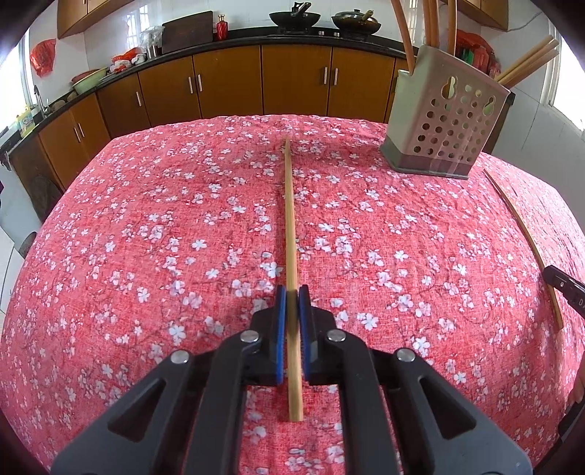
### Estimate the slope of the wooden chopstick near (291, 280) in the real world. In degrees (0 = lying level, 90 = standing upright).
1 degree

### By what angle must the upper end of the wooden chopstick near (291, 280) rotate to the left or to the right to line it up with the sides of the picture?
turn it right by 2 degrees

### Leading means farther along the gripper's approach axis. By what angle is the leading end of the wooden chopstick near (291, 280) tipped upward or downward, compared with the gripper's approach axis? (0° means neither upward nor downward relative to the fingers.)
up by 36 degrees

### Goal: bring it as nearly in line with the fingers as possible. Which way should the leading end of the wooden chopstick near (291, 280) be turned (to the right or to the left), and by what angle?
turn it right by 2 degrees

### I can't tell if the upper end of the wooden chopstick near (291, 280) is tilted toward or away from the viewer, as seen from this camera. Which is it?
away

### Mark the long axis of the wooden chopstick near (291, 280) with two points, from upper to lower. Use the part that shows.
(287, 136) and (296, 421)

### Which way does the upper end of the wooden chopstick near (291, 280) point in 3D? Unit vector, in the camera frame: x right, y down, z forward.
(-0.03, -0.77, 0.63)

